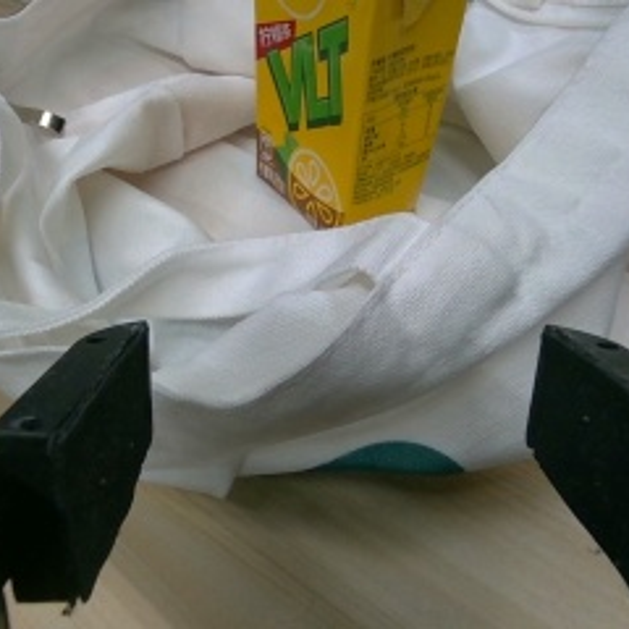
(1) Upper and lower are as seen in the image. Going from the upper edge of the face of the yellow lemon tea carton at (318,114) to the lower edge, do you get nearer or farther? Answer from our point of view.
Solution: Farther.
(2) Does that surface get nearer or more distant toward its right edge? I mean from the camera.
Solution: Nearer.
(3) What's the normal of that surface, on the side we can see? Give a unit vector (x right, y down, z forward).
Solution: [-0.81, 0.39, -0.43]
